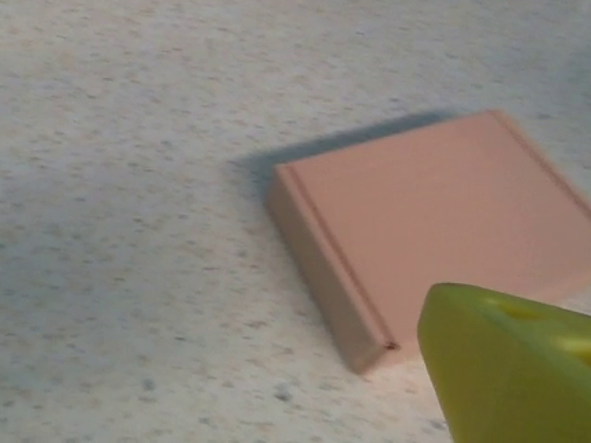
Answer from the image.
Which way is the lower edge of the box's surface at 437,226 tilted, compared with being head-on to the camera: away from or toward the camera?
toward
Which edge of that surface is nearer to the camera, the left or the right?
left
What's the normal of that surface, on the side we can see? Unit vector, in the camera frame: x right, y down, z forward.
x=0.27, y=-0.47, z=-0.84
